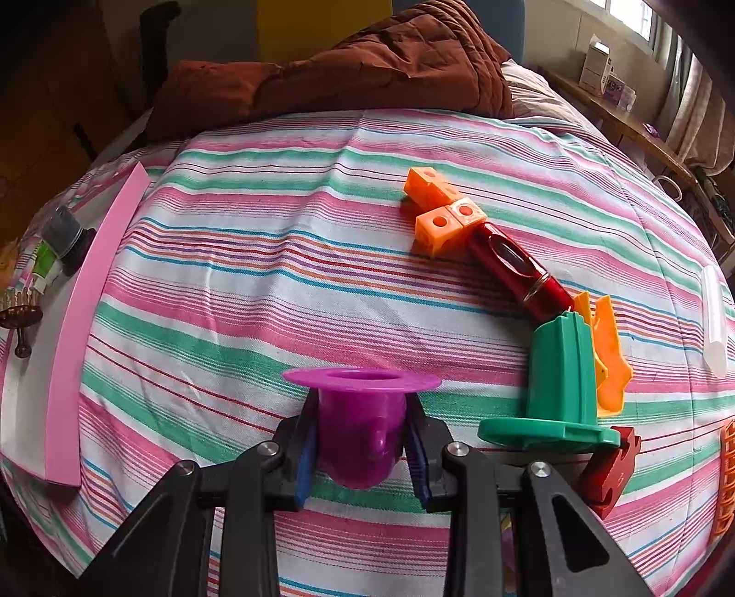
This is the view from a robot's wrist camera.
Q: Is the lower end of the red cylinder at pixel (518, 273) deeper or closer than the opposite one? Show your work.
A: Ends: lower (561, 319); upper (473, 230)
Axis, upper to lower (right, down, forward): [0.56, 0.70, -0.45]
Result: closer
